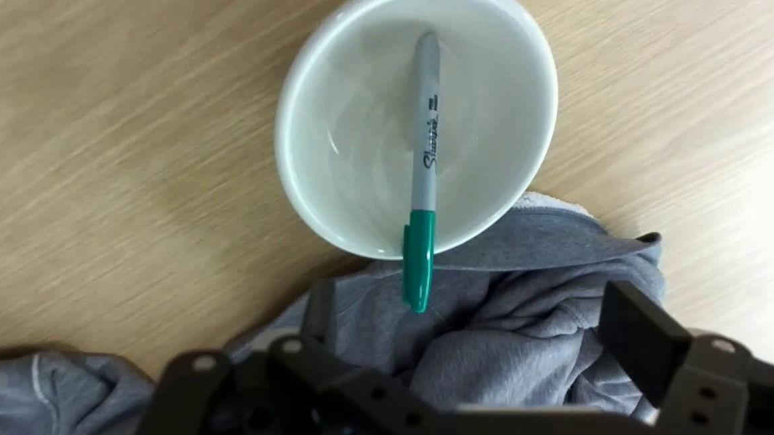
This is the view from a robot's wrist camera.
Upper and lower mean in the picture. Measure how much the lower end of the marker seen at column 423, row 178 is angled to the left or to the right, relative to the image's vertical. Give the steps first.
Ends: lower column 415, row 313; upper column 432, row 31
Result: 3 degrees left
